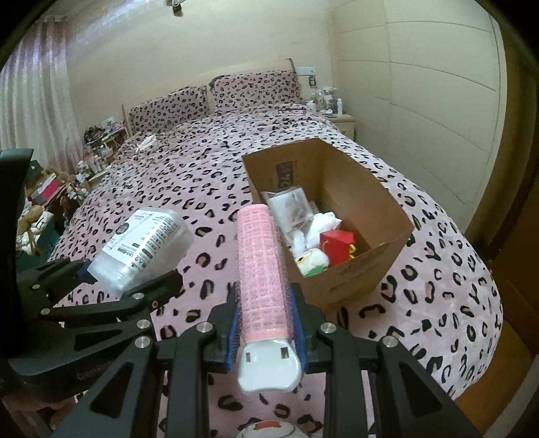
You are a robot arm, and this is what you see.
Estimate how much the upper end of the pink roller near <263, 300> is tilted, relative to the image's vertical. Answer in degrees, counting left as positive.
5
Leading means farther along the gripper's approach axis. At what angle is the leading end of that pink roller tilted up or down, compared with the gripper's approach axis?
38 deg up
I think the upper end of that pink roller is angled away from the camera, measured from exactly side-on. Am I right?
Yes
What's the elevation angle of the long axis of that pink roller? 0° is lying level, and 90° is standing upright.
6 deg
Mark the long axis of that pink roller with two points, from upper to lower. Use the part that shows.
<255, 204> and <271, 393>
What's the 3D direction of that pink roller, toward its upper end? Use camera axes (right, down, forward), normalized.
x=-0.09, y=-0.76, z=0.65
